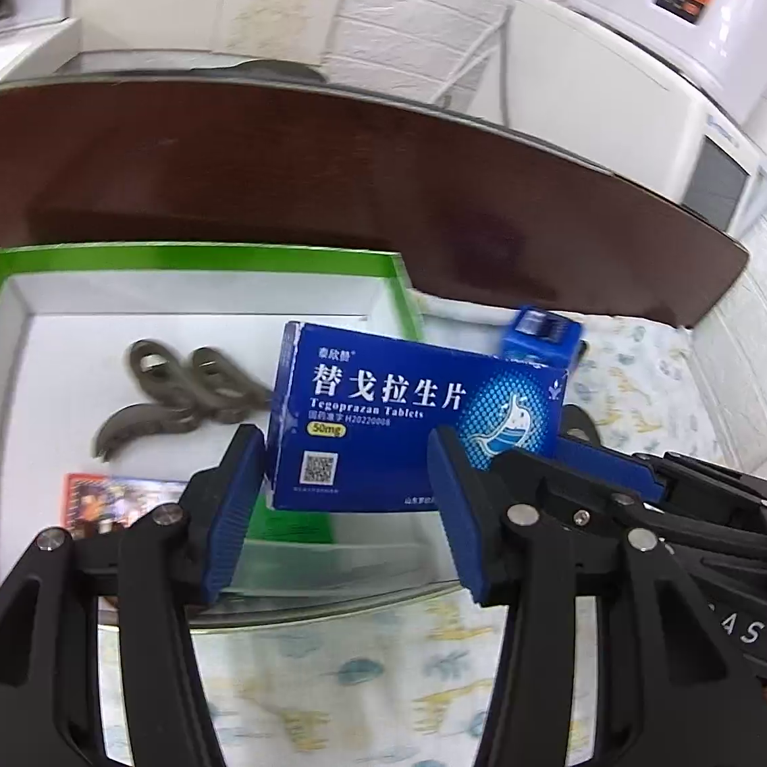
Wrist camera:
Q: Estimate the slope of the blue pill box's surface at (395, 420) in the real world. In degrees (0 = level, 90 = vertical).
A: 35°
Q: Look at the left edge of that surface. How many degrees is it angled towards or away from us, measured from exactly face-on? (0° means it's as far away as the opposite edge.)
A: 25° towards us
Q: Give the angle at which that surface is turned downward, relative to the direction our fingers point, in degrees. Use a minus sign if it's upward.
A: -16
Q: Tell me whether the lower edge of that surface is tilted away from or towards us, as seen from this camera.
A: away from us
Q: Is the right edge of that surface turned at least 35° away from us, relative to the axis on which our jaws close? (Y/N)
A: N
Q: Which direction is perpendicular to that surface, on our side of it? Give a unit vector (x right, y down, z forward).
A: x=0.39, y=0.11, z=-0.91
